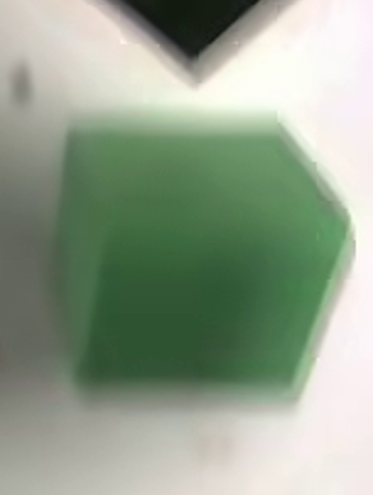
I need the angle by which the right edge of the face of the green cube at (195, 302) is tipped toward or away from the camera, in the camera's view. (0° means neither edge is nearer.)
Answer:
16 degrees away.
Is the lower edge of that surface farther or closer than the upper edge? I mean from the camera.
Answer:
Farther.
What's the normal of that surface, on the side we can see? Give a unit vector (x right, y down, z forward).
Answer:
(0.23, 0.52, -0.82)
